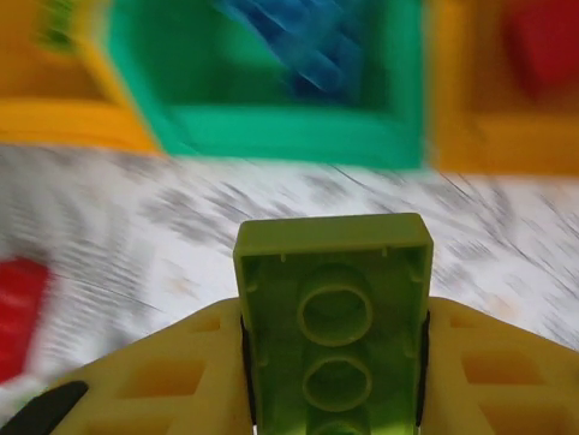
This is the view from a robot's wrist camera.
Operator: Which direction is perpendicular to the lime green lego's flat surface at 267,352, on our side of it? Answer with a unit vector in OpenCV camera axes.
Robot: x=-0.07, y=0.38, z=-0.92
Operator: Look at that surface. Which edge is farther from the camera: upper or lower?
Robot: lower
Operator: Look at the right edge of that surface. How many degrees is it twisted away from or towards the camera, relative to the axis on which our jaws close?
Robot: 0°
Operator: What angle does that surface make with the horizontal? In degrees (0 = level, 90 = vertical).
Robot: 23°
